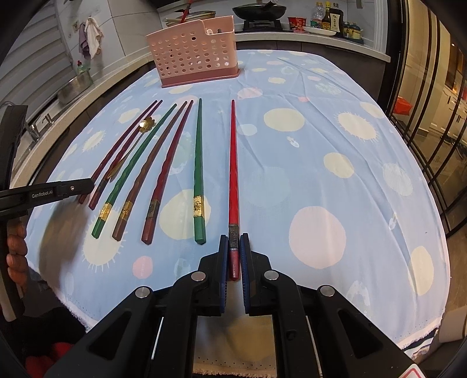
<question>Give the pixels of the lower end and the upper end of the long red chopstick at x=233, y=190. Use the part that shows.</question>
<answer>x=234, y=280 and x=233, y=99</answer>
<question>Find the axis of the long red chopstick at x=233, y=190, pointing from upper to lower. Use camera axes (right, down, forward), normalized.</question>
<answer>[0.00, 0.78, -0.62]</answer>
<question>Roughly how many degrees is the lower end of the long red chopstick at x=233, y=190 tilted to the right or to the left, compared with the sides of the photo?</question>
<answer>0 deg</answer>
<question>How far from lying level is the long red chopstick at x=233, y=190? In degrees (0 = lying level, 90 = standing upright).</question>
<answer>2 deg</answer>
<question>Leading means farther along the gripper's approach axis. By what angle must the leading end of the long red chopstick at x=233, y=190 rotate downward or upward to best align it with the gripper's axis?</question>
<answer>turn it 39 deg down</answer>
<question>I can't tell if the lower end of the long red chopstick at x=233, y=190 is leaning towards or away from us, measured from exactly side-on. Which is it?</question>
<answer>towards</answer>
